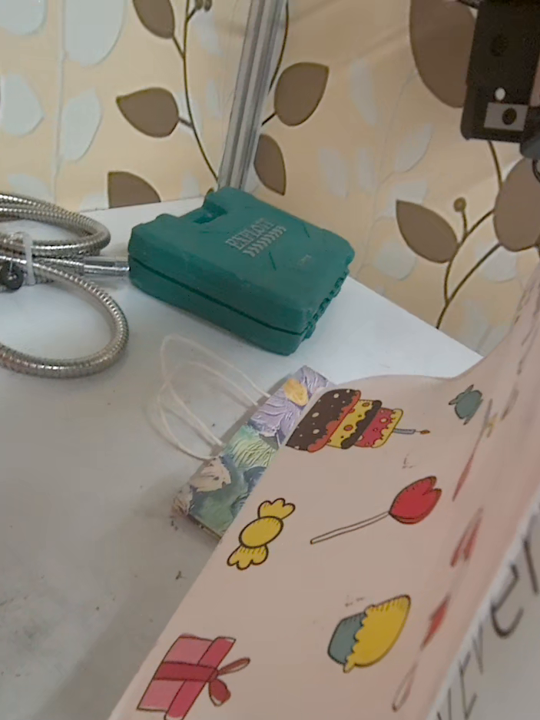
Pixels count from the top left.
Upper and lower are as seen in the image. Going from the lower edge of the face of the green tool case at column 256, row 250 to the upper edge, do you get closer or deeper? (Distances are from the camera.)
Deeper
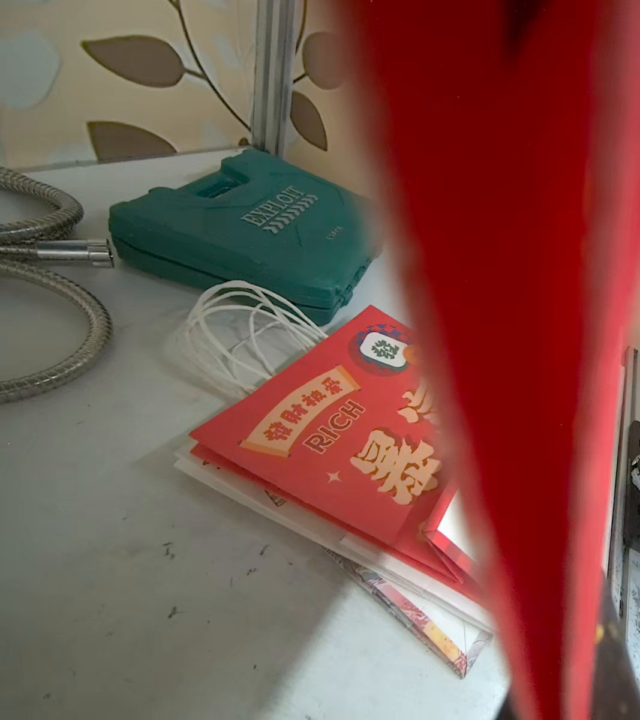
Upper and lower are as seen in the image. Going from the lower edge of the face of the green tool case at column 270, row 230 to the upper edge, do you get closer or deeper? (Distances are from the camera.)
Deeper
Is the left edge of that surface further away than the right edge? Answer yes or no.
No
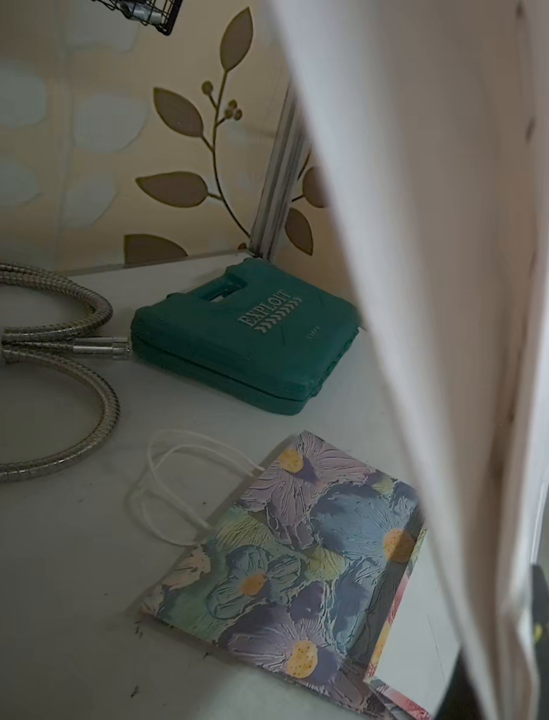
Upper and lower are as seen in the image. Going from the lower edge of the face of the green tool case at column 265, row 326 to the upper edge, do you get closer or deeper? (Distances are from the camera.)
Deeper
